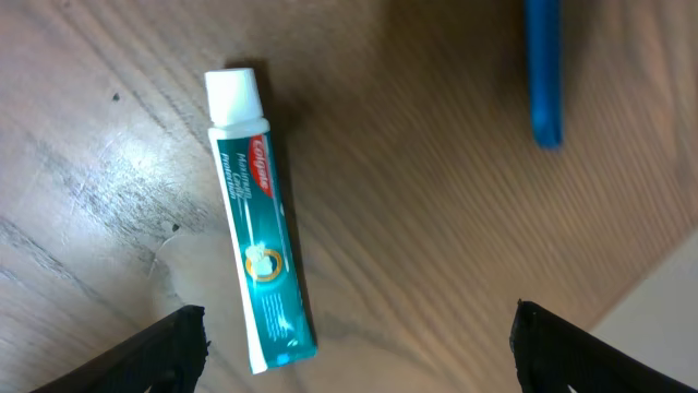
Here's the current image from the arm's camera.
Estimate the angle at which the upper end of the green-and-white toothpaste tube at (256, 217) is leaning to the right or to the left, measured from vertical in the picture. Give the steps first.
Ends: upper (227, 70); lower (287, 364)
Result: Left by 12°

